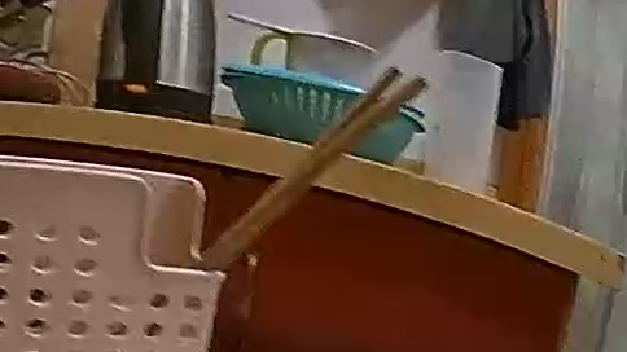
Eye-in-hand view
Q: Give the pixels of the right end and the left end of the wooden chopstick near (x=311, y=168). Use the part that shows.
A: (x=414, y=69) and (x=206, y=271)
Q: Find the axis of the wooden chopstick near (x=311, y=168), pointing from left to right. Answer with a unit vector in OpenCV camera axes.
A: (0.71, -0.70, -0.06)
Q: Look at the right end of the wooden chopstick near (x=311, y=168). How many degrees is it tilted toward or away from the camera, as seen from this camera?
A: 3 degrees toward
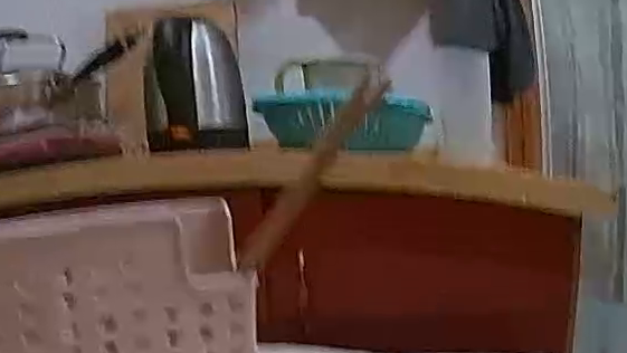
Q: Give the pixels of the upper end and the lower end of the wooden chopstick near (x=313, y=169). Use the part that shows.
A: (x=382, y=69) and (x=245, y=272)
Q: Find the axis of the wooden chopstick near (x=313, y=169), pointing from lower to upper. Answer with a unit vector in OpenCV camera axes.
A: (0.54, -0.83, -0.10)
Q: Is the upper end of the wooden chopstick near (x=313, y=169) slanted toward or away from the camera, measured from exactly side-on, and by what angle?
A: 6 degrees toward
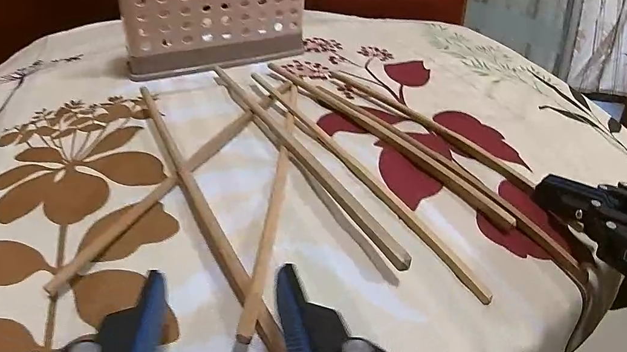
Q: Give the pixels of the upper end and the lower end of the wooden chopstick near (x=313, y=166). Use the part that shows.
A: (x=213, y=70) and (x=407, y=268)
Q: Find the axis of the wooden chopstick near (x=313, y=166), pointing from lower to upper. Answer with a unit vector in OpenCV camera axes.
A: (-0.53, -0.56, 0.64)
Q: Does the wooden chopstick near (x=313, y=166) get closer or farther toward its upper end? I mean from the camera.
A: farther
